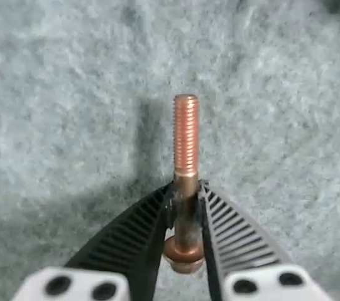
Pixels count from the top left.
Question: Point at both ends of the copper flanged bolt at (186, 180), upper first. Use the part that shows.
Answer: (185, 94) and (186, 273)

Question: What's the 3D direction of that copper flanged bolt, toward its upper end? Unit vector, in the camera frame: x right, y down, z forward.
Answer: (-0.02, -0.94, -0.34)

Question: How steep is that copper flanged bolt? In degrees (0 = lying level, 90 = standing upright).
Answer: 6 degrees

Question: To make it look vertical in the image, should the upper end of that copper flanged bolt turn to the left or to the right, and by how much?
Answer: 0 degrees

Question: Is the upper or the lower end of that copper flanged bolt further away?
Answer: lower

